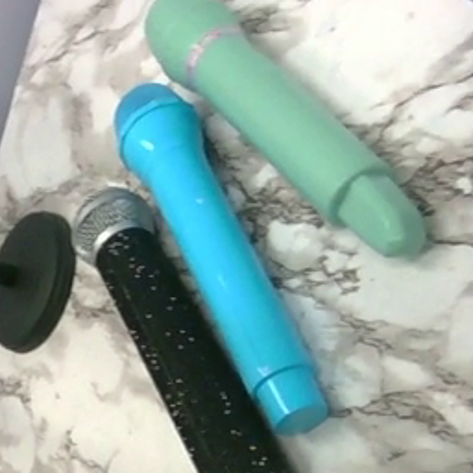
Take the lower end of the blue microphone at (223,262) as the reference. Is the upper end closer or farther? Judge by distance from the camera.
farther

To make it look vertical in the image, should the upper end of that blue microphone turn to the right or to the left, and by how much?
turn it right by 26 deg

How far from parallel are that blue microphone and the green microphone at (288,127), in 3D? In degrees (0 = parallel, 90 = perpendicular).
9 deg

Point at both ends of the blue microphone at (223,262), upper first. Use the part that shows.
(136,87) and (306,431)

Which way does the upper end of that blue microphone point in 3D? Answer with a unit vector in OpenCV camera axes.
(-0.38, -0.70, 0.61)

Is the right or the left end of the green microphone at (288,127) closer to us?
right

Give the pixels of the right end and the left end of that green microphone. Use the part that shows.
(418,251) and (155,2)

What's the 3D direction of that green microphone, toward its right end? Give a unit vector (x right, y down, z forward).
(0.48, 0.58, -0.65)

